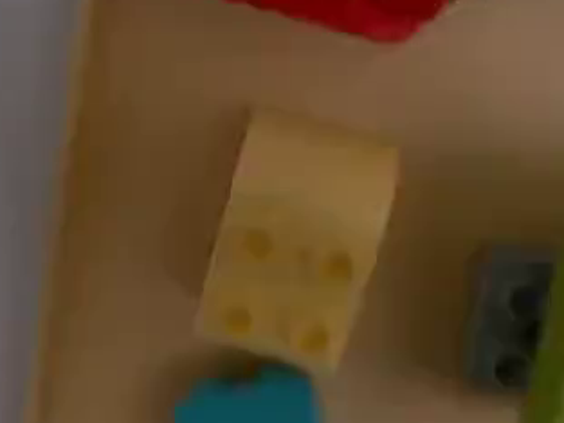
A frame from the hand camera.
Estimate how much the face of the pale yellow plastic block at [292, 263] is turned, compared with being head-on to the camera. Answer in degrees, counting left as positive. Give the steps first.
Normal (right, down, forward): [0.01, 0.15, -0.99]
Result: -1
